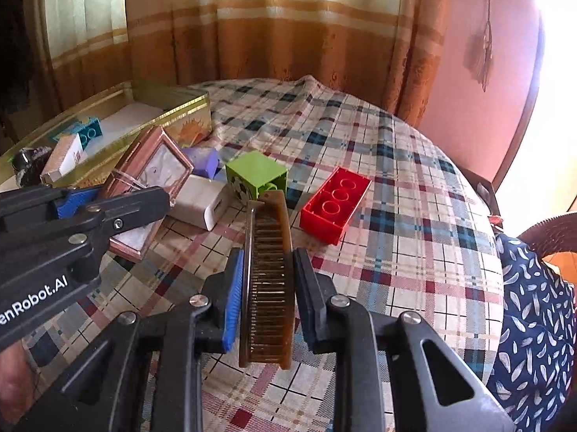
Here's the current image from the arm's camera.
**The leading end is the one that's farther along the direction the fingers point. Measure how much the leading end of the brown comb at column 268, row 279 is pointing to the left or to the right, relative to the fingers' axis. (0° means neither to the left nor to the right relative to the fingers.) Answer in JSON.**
{"direction": "right", "degrees": 2}

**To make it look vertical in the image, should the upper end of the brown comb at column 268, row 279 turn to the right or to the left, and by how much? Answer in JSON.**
{"turn": "left", "degrees": 2}

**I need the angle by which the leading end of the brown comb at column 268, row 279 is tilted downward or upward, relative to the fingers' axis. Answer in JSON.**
{"direction": "up", "degrees": 32}

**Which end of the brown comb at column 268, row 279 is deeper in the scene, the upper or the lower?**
upper

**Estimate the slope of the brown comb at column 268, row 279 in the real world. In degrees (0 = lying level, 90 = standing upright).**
6°

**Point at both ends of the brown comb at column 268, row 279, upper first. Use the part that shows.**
column 270, row 189 and column 265, row 368

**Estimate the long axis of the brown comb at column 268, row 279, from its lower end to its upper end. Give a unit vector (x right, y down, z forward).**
[-0.03, -0.79, 0.61]

